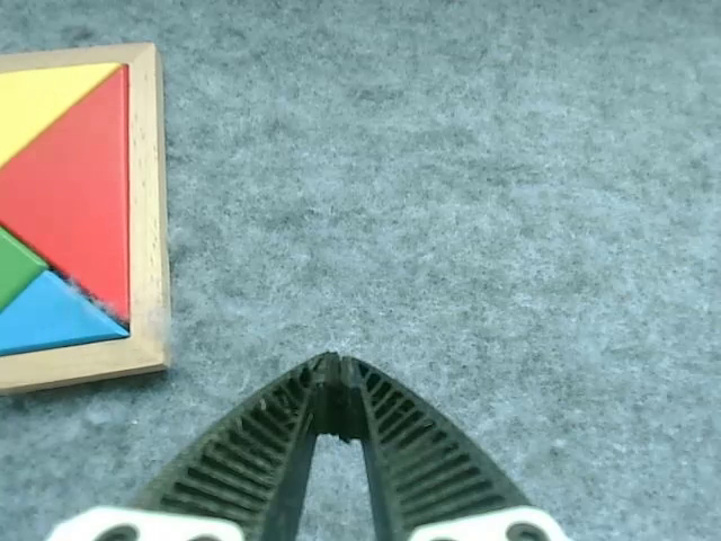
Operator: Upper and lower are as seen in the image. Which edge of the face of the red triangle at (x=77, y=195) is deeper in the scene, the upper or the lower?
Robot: the upper edge
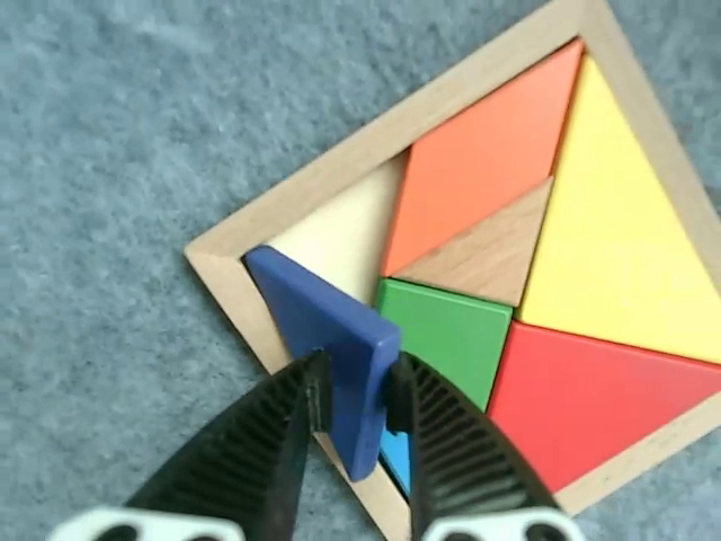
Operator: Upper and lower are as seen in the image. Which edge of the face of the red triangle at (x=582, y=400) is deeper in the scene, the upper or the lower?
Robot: the lower edge
